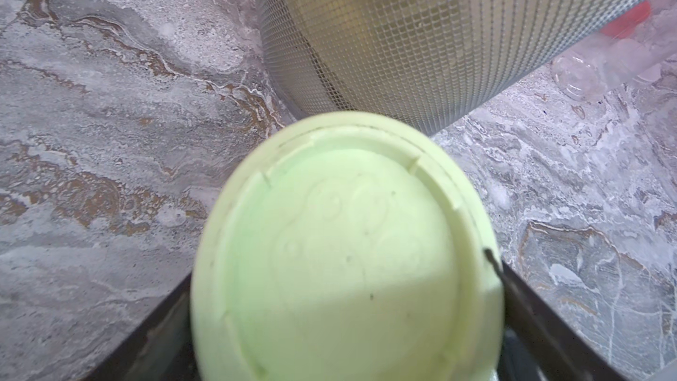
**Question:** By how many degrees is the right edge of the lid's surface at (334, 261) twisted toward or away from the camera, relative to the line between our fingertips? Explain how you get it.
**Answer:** Normal (right, down, forward): (-0.01, -0.23, -0.97)
Line between the fingertips: (1.00, 0.00, -0.04)
Result: Away by 1°.

